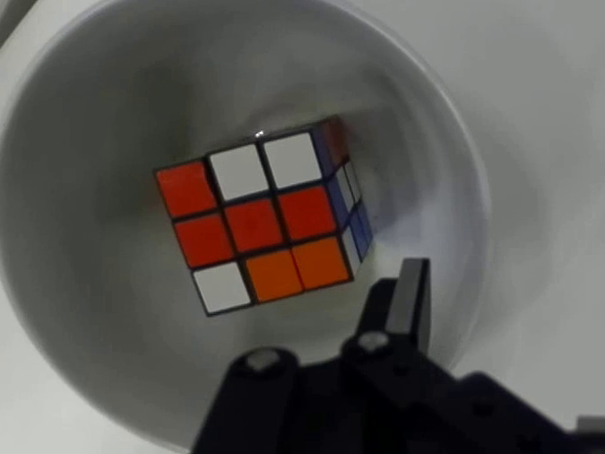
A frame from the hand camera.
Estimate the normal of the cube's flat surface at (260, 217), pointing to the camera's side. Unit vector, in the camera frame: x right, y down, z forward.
[-0.19, 0.27, -0.94]
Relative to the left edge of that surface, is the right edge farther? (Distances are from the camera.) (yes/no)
No.
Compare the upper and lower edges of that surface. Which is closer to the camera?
Upper.
